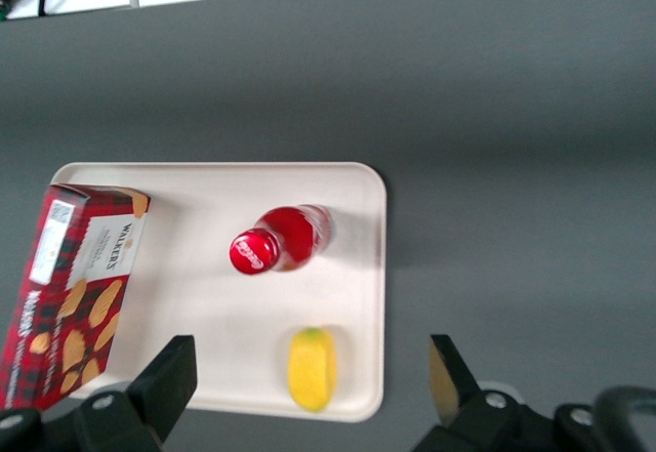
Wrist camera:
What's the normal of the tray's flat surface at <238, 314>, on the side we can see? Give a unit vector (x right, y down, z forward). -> (-0.13, 0.04, -0.99)
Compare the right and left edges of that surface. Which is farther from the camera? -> The left edge.
